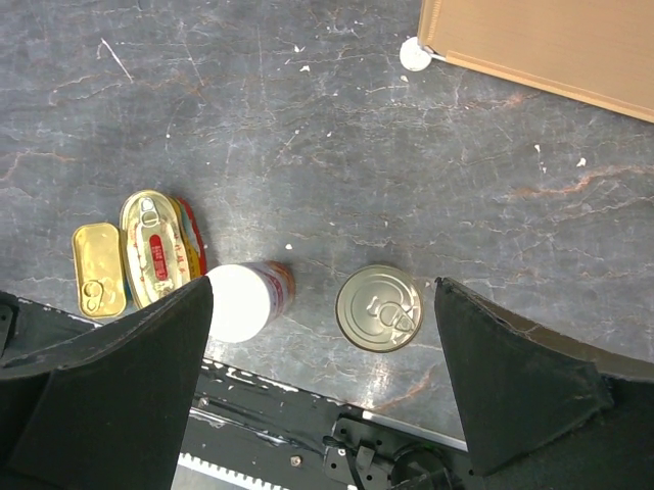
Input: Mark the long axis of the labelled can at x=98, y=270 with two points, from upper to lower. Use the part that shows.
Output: x=92, y=223 and x=104, y=317
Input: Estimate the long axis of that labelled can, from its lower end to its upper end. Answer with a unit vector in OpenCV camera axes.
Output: x=-0.13, y=-0.99, z=0.02
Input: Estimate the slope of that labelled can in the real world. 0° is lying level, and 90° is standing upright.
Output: 1 degree
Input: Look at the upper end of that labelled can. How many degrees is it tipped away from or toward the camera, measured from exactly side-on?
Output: 2 degrees away
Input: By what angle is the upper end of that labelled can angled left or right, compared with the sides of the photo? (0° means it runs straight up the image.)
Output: 7 degrees left
